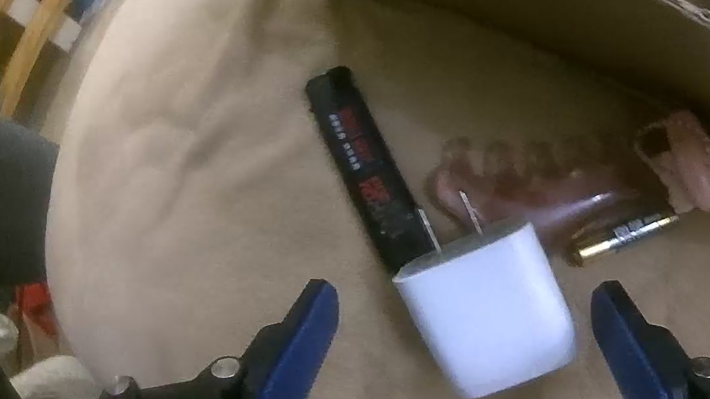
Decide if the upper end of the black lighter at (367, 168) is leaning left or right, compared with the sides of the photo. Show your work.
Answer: Ends: upper (323, 72); lower (415, 264)
Result: left
